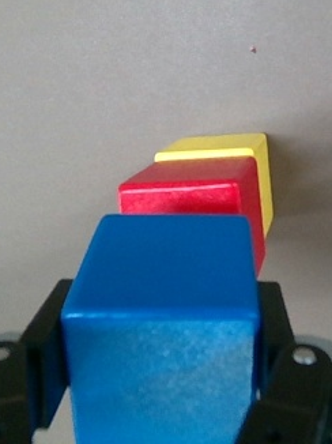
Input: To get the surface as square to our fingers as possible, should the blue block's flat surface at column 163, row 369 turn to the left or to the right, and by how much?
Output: turn it right by 2 degrees
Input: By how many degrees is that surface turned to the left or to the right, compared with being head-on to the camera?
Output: left by 6 degrees
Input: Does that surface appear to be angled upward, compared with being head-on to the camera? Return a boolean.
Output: false
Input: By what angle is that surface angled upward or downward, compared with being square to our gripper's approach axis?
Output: down by 7 degrees
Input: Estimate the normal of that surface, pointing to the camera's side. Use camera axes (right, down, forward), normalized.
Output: (-0.09, 0.42, -0.91)
